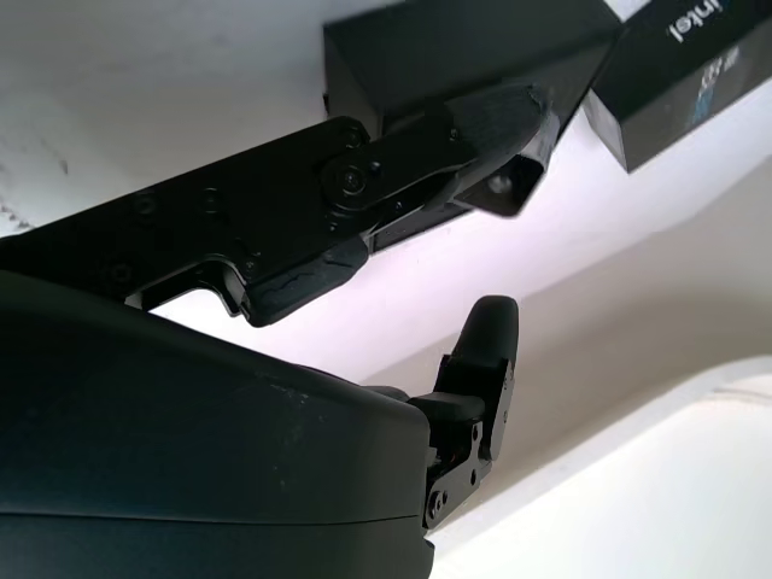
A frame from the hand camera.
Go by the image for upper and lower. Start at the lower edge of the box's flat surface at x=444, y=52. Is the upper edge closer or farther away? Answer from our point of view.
Farther away.

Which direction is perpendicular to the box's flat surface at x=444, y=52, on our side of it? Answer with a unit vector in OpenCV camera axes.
x=0.07, y=-0.38, z=-0.92

